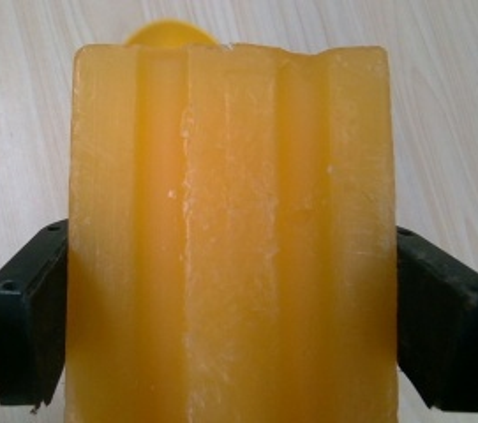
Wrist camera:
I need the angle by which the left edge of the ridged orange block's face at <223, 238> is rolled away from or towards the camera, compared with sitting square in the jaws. Away from the camera by 2 degrees.
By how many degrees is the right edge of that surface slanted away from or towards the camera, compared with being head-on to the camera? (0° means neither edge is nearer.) Away from the camera by 4 degrees.
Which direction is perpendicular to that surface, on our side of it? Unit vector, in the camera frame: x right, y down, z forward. (0.11, -0.05, -0.99)
